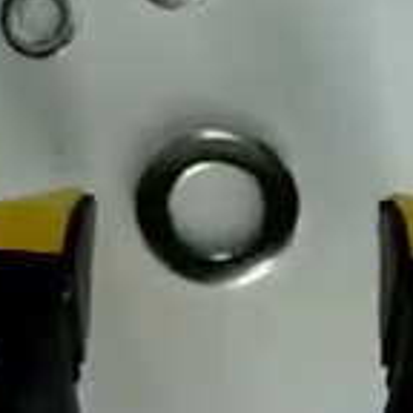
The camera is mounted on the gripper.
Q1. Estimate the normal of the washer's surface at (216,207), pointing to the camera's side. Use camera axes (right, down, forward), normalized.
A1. x=-0.01, y=0.19, z=-0.98

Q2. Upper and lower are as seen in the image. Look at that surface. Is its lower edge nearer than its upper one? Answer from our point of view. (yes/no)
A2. No

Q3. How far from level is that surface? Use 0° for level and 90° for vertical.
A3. 0 degrees

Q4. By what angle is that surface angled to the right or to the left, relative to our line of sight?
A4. 0 degrees

